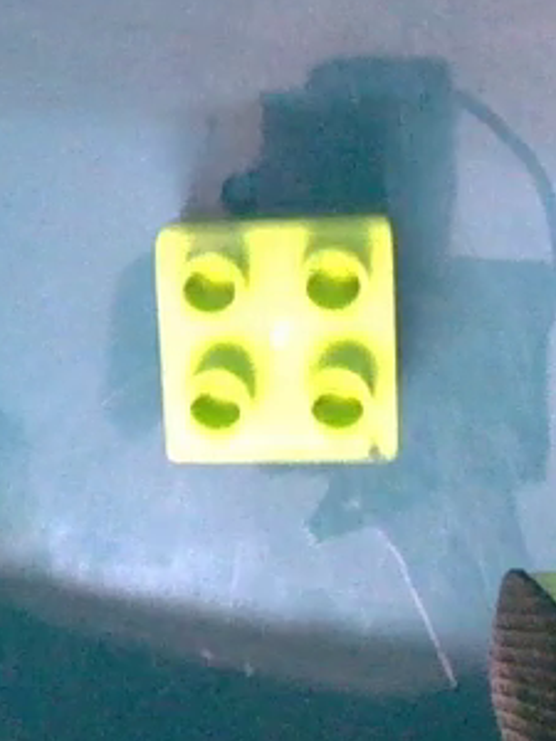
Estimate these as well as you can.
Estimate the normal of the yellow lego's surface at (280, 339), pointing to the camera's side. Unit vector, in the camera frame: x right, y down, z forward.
[-0.06, 0.23, -0.97]

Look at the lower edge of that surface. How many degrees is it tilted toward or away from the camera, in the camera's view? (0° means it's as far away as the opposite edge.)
Away from the camera by 11 deg.

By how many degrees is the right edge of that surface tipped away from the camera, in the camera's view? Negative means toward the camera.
-4

